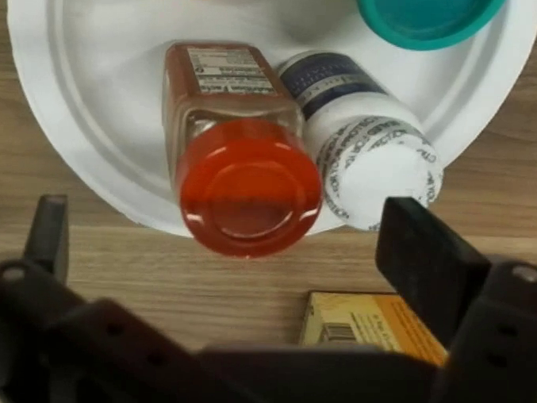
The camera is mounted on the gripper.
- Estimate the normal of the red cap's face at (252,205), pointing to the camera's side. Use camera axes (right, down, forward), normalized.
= [0.21, 0.47, -0.86]
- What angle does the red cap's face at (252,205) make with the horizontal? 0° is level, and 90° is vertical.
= 5°
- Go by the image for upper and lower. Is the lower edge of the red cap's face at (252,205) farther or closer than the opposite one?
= farther
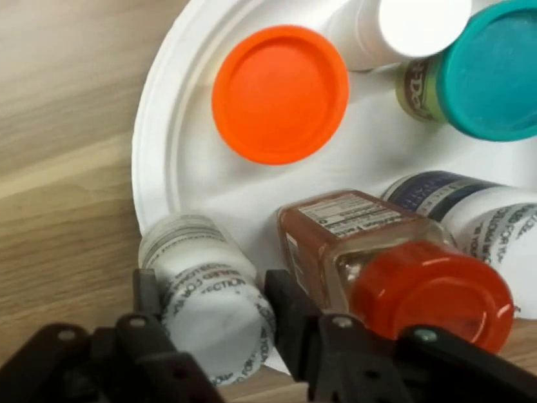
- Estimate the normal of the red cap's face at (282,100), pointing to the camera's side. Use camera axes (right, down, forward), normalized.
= [0.18, 0.17, -0.97]
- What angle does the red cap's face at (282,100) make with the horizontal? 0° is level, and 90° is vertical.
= 3°
